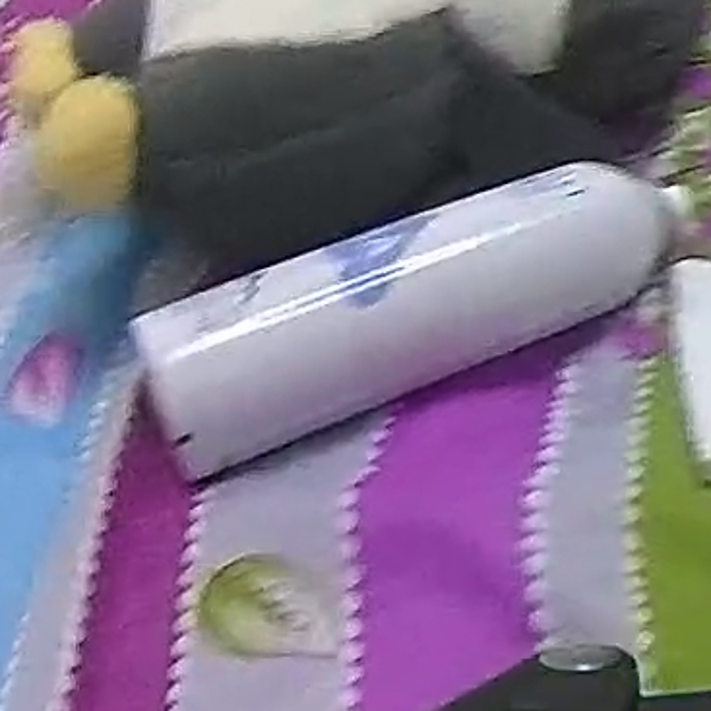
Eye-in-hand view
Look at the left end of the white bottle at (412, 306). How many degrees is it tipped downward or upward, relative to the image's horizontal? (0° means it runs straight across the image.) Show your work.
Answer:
Ends: left (154, 415); right (678, 203)
Result: Downward by 22°
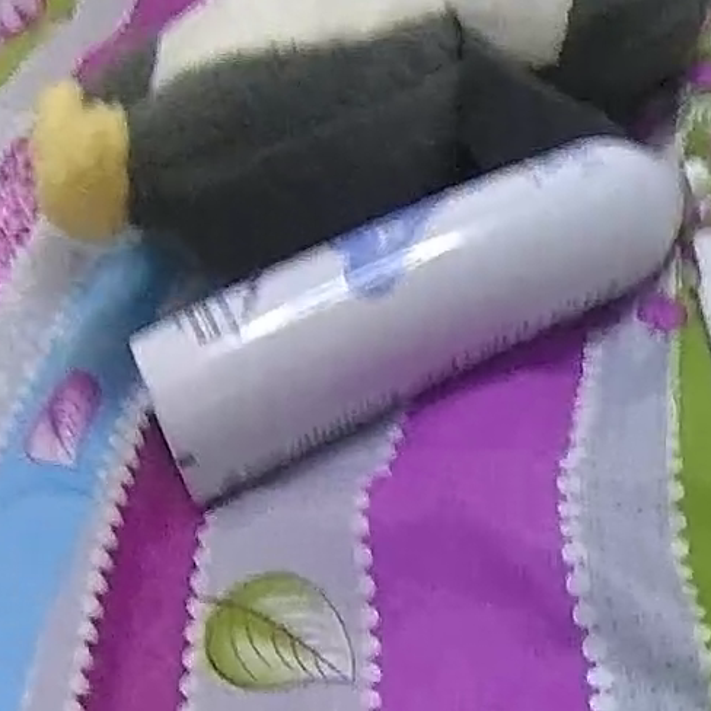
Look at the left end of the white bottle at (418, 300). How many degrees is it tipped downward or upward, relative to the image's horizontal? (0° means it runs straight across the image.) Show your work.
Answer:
Ends: left (166, 442); right (684, 174)
Result: Downward by 27°
